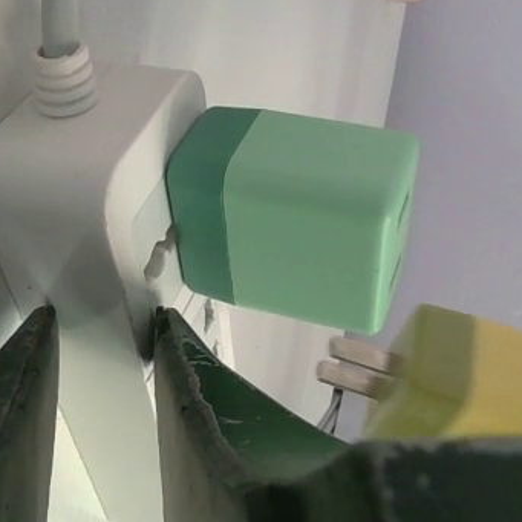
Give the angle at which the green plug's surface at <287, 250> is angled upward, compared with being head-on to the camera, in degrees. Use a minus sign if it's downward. -43
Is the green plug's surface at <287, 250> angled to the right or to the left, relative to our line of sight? Left
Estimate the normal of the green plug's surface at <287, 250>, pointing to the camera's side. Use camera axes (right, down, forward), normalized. x=-0.28, y=0.67, z=-0.69
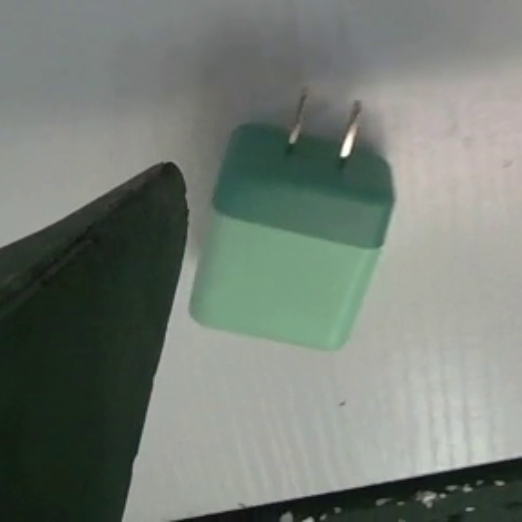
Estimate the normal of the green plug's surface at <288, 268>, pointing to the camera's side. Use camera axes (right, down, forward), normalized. x=-0.10, y=0.52, z=-0.85
